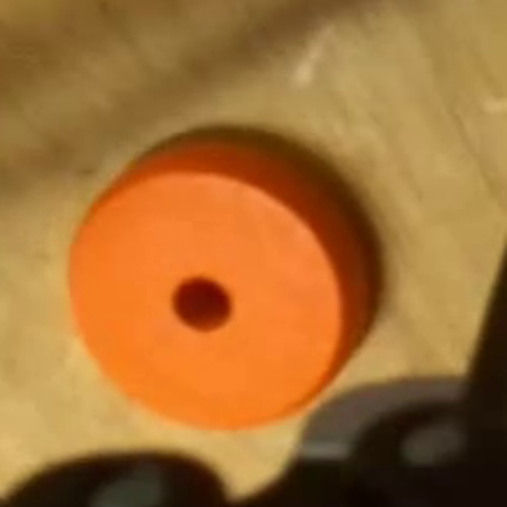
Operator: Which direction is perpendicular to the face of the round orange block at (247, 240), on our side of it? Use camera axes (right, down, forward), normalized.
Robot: [-0.34, 0.40, -0.85]
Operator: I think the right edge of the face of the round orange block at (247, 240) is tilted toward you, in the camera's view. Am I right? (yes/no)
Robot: yes
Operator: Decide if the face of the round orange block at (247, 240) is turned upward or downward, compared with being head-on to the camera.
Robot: downward
